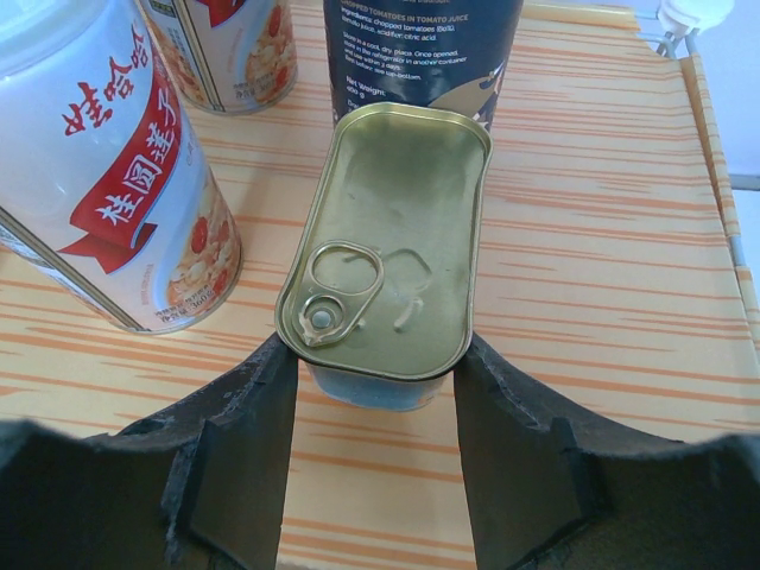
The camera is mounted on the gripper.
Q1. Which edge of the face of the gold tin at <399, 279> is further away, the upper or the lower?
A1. upper

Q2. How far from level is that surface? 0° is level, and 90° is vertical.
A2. 2 degrees

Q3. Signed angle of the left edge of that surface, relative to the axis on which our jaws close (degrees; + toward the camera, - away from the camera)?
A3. -1

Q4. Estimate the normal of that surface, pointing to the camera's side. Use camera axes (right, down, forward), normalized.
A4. (-0.01, -0.46, -0.89)

